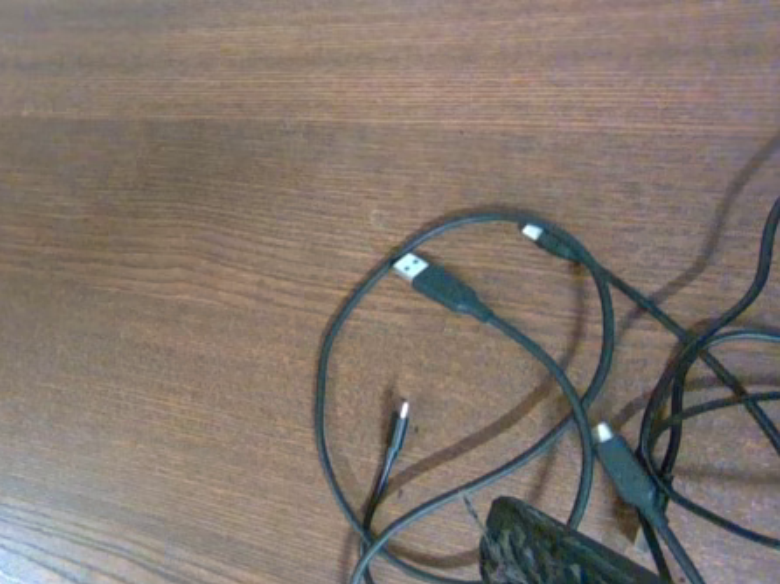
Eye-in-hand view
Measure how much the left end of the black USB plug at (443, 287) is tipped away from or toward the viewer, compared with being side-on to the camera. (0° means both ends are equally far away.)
Away by 3°
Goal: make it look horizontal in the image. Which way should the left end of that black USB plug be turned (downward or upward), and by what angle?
Turn it down by 32°
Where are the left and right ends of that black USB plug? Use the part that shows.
(396, 259) and (491, 317)
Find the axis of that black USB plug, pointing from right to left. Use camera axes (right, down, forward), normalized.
x=-0.83, y=-0.55, z=0.11
